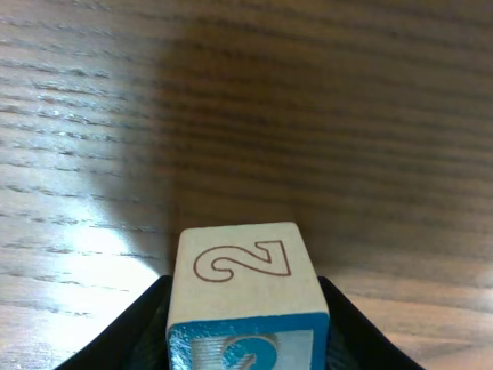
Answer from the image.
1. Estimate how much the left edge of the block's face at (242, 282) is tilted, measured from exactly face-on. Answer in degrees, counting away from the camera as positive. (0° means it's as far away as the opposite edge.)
2
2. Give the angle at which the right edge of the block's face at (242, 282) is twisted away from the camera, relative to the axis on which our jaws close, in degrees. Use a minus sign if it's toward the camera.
-2
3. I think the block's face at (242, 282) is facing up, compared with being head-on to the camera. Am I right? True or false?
True.
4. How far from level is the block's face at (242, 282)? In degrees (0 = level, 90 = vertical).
79 degrees.
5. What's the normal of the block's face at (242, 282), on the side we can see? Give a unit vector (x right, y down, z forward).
x=-0.02, y=-0.79, z=-0.61
